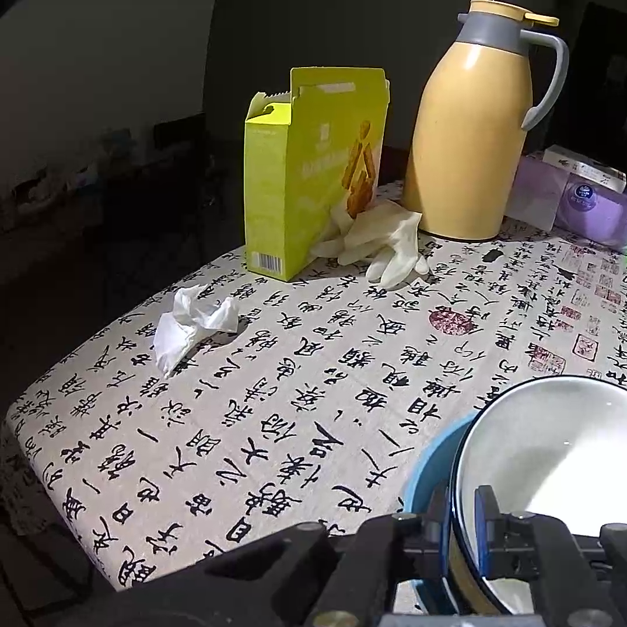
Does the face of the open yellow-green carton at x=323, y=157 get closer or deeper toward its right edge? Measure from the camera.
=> deeper
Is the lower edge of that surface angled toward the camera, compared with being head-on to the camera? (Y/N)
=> N
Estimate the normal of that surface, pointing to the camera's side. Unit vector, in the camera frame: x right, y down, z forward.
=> x=0.87, y=0.23, z=-0.44
